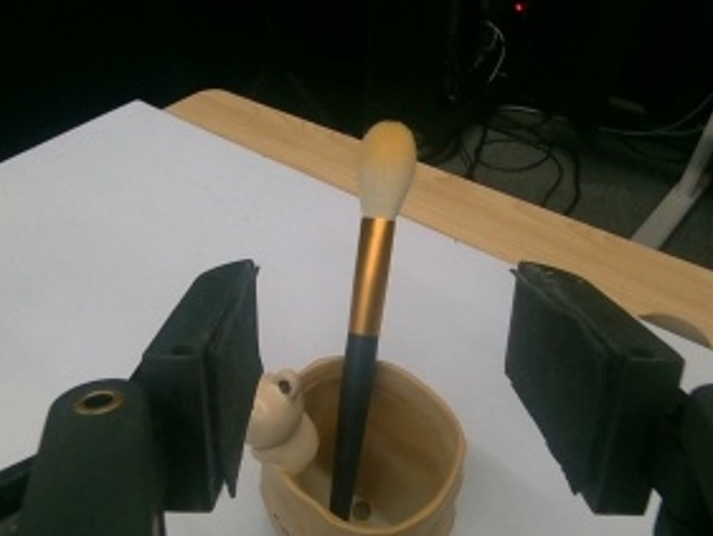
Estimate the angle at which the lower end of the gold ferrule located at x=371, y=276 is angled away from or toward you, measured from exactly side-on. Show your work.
Ends: lower x=364, y=335; upper x=378, y=218
Axis, upper to lower (right, down, forward): [-0.11, 0.99, 0.05]
Result: 4° away

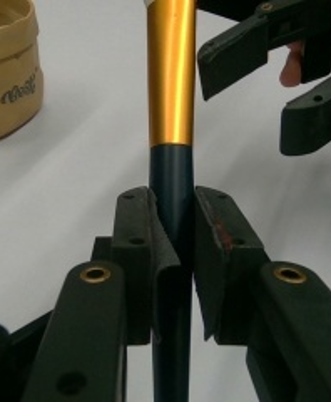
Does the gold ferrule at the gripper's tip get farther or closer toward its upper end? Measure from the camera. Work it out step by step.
Ends: upper x=172, y=0; lower x=172, y=146
Axis, lower to upper (right, down, forward): [0.01, -0.99, 0.13]
Result: farther

